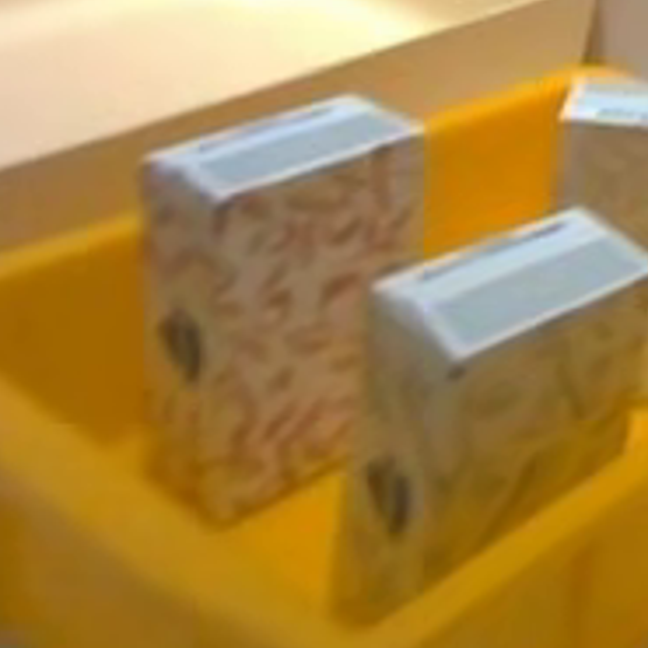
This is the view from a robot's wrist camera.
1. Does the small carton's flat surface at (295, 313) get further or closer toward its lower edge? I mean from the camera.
further
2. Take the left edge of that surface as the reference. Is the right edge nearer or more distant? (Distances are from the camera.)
more distant
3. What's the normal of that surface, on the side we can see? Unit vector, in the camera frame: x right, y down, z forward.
(0.61, 0.38, -0.69)
